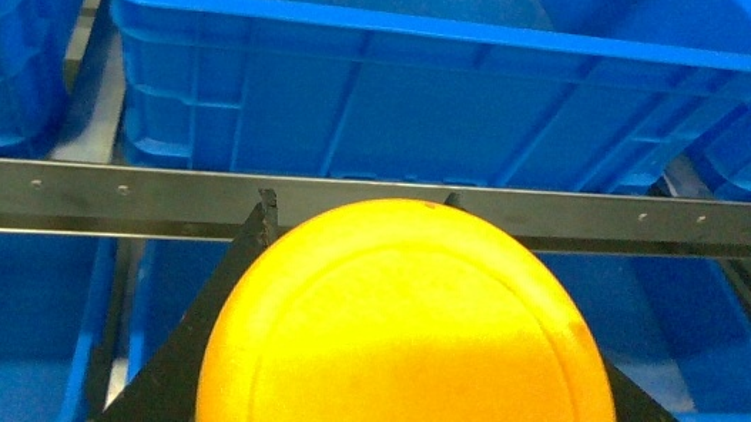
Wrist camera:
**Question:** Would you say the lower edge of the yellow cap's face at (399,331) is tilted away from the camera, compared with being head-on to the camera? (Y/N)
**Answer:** N

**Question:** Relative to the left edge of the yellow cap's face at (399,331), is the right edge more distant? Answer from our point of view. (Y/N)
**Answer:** Y

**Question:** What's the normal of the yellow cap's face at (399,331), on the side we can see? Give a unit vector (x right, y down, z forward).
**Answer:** [0.18, -0.36, -0.91]

